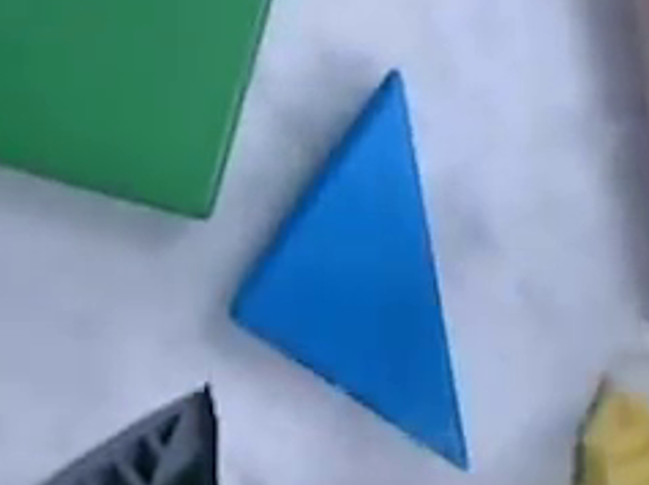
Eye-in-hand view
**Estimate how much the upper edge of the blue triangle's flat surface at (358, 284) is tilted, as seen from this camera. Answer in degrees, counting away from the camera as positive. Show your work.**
Normal (right, down, forward): (0.07, 0.18, -0.98)
Result: -12

